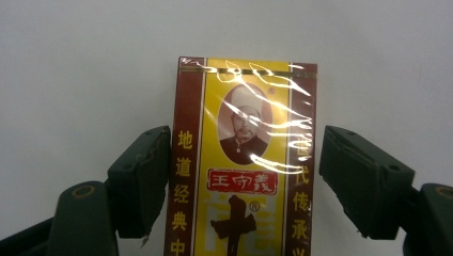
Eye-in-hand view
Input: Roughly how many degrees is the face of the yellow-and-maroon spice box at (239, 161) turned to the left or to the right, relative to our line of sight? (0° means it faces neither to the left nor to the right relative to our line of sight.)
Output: to the right by 3°
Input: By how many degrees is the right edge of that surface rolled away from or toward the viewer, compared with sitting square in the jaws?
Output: toward the viewer by 1°
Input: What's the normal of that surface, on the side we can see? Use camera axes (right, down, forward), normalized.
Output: x=0.00, y=-0.07, z=-1.00
